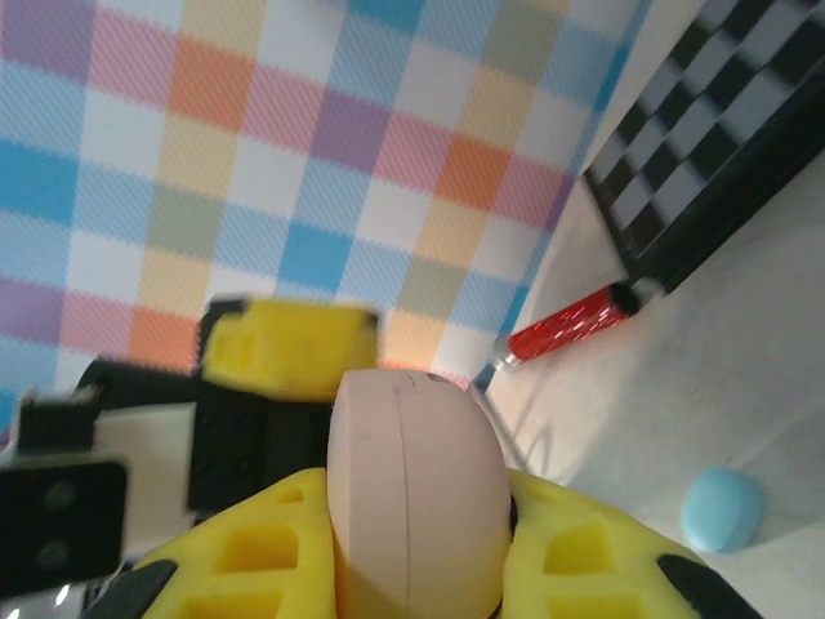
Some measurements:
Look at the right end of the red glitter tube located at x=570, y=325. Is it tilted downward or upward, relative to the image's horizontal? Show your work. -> Ends: right x=637, y=294; left x=507, y=353
Result: Upward.
